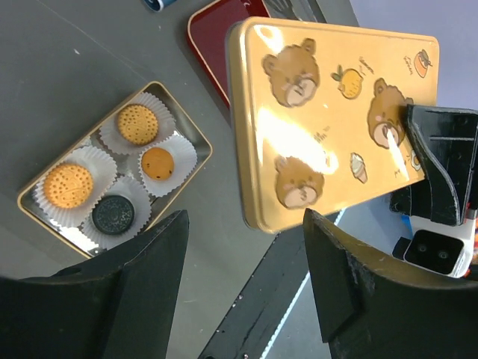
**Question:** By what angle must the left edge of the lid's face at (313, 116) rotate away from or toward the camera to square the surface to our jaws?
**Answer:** Turn it 32 degrees away from the camera.

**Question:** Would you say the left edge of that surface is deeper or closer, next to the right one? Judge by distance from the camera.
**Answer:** Closer.

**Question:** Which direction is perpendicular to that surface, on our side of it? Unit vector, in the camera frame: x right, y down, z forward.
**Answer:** x=0.51, y=0.13, z=-0.85

